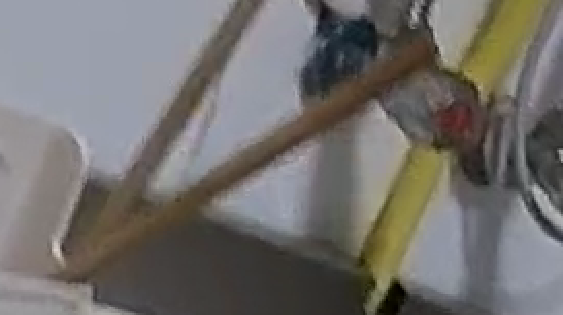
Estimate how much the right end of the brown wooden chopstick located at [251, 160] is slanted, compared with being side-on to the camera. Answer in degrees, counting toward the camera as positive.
5
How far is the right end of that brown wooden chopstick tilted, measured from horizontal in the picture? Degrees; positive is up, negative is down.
32
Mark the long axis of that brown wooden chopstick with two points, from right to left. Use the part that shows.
[440, 46] and [62, 279]
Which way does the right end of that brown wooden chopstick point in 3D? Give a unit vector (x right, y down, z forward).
(0.84, -0.54, -0.06)
